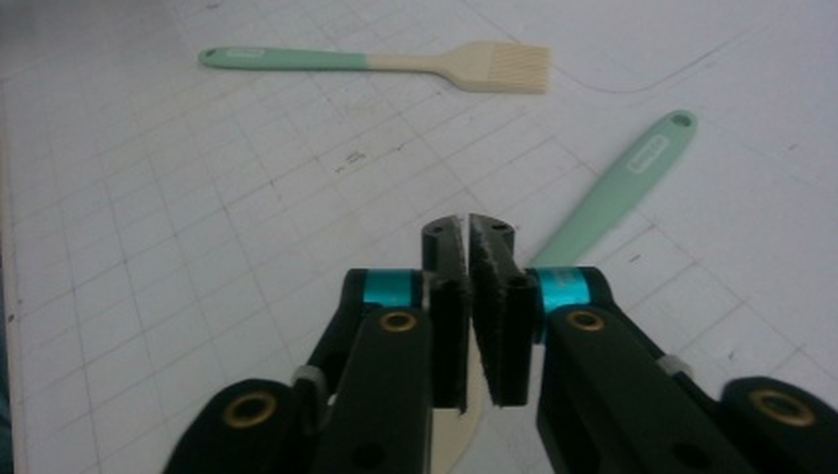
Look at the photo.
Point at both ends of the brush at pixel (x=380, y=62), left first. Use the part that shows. (x=200, y=58) and (x=548, y=67)
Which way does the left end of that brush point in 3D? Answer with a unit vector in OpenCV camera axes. [-0.97, -0.12, 0.22]
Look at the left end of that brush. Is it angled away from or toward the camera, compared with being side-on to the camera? Away.
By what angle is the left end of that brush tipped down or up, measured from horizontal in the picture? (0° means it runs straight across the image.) Up by 1°.
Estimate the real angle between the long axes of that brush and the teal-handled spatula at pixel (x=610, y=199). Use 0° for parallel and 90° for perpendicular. 56°.
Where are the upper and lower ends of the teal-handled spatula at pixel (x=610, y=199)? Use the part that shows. (x=691, y=114) and (x=540, y=272)
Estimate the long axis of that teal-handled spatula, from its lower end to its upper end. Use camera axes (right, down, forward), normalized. [0.72, -0.65, 0.26]
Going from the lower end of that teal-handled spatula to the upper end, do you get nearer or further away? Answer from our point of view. Further away.
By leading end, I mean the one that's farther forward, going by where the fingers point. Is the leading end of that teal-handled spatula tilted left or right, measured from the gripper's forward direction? Right.
